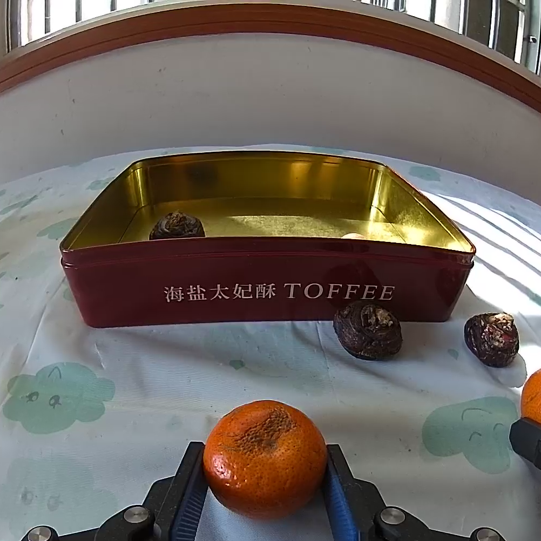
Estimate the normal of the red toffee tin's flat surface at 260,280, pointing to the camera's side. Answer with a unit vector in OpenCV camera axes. [0.08, 0.52, -0.85]
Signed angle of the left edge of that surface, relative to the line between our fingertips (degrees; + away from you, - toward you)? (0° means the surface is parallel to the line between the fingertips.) -3
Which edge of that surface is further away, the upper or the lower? the lower edge
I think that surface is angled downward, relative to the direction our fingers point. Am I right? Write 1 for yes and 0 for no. 1
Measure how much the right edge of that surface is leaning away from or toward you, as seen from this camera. away from me by 4 degrees
